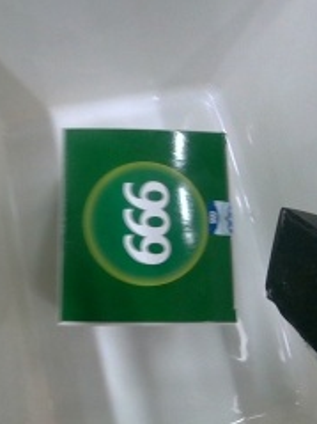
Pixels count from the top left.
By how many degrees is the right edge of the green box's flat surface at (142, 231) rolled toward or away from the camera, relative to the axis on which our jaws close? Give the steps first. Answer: Normal (right, down, forward): x=0.20, y=-0.19, z=-0.96
Line between the fingertips: x=0.98, y=0.00, z=0.19
Result: Away from the camera by 1 deg.
